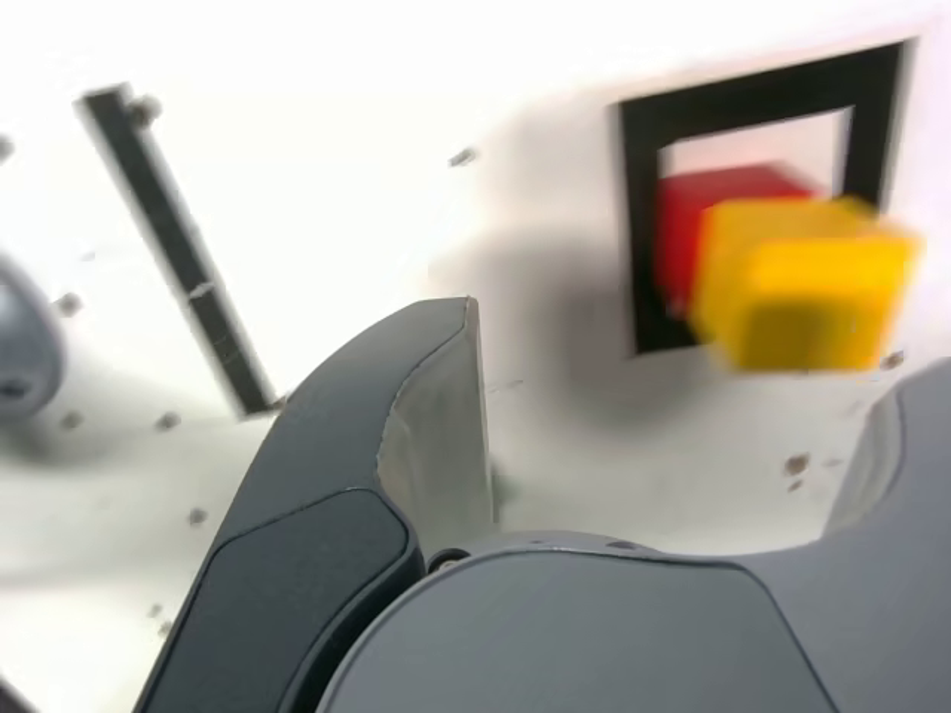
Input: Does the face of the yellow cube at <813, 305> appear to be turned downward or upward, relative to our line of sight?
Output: down
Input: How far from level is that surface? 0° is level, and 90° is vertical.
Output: 8 degrees
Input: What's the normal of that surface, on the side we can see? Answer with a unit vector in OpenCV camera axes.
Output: (-0.07, 0.39, -0.92)
